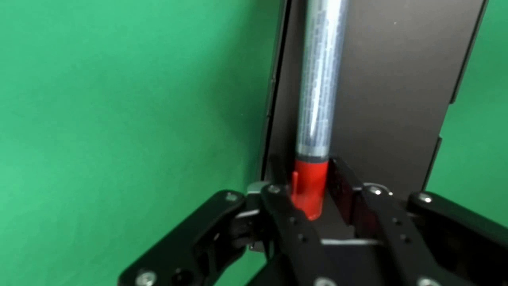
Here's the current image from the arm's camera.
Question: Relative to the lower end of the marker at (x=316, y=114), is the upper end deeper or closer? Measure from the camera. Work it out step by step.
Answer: Ends: upper (x=328, y=0); lower (x=305, y=219)
Axis, lower to upper (right, down, forward): x=0.04, y=-0.96, z=-0.29
Result: closer

